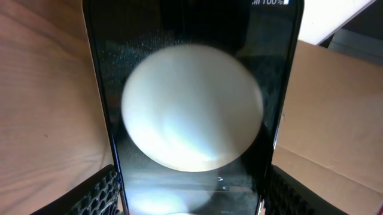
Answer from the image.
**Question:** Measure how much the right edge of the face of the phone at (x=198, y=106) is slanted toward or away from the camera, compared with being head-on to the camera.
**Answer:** 0 degrees.

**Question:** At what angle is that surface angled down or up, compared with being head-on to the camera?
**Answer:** 22 degrees down.

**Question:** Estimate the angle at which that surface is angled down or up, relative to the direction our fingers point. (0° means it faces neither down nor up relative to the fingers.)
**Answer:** 3 degrees up.

